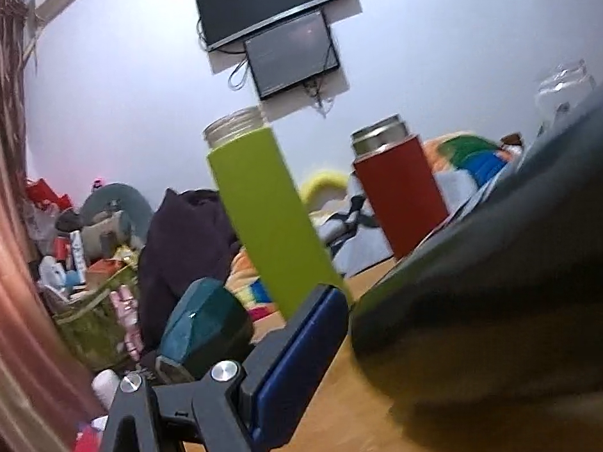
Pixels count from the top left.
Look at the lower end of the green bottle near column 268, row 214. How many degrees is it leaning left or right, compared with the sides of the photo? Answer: right by 22°
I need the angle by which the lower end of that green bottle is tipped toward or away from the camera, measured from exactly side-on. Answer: away by 5°
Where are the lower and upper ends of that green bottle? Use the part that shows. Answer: column 315, row 311 and column 233, row 113
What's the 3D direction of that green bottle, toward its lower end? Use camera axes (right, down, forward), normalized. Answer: [0.40, 0.91, 0.13]
